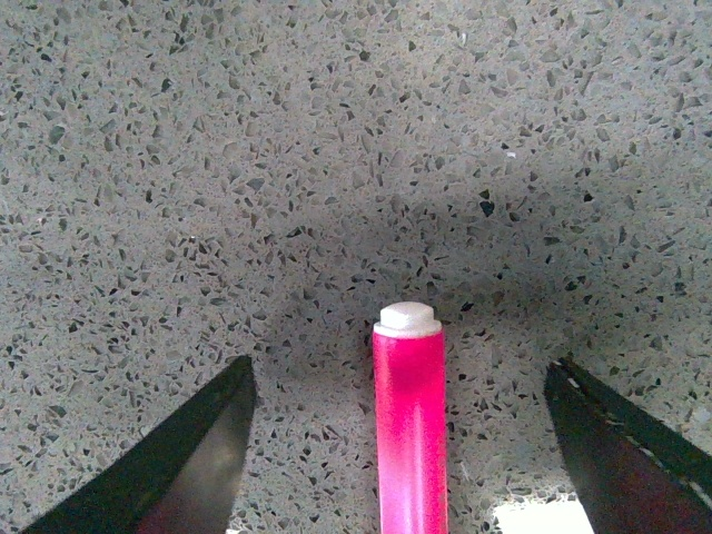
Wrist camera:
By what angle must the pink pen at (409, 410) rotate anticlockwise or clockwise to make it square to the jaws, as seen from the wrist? Turn it clockwise by 4°
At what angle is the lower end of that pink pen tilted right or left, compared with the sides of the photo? Right by 2°
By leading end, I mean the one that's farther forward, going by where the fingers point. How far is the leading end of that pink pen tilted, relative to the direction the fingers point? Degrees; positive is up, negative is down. 65
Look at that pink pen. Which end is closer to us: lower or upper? The upper end
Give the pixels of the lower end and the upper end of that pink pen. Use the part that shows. (414, 533) and (405, 302)
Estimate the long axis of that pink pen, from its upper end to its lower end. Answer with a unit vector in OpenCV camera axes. [0.05, 1.00, 0.08]
